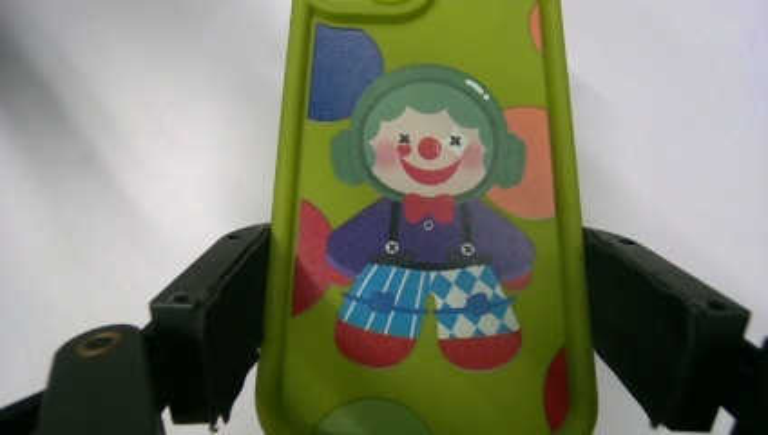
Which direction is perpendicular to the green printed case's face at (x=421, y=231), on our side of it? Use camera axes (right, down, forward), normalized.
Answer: x=0.00, y=-0.24, z=-0.97
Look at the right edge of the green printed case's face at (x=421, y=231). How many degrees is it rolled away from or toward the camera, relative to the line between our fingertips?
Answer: 0°
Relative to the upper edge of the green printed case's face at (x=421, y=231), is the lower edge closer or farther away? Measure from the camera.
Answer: Closer
